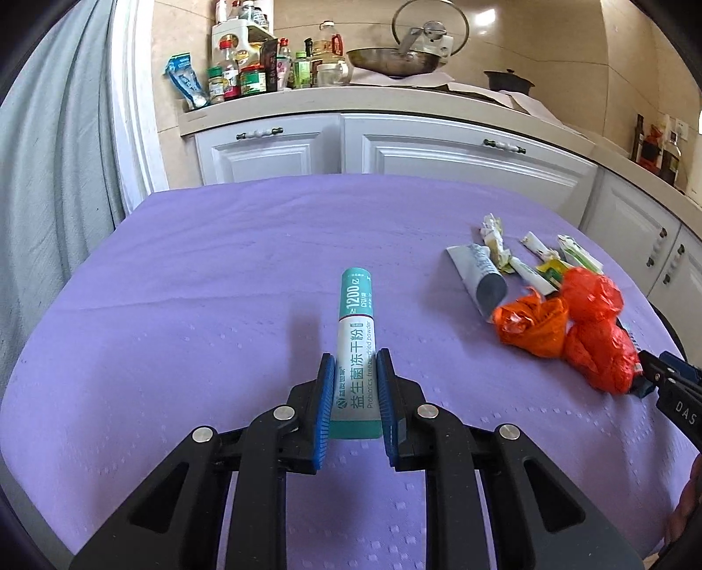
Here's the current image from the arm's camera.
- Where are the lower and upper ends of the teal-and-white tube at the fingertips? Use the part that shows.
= 353,439 and 357,267
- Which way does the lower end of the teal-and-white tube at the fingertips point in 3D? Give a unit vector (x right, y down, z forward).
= [-0.03, 0.71, -0.70]
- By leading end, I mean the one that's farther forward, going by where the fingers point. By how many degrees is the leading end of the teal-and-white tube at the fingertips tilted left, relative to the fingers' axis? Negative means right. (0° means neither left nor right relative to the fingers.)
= -2
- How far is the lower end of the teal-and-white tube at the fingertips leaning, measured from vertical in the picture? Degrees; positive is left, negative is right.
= 1
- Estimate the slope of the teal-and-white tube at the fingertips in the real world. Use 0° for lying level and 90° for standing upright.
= 5°
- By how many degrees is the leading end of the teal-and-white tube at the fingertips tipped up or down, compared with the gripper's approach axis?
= 32° up
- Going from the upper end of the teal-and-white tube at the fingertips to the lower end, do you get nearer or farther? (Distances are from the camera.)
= nearer
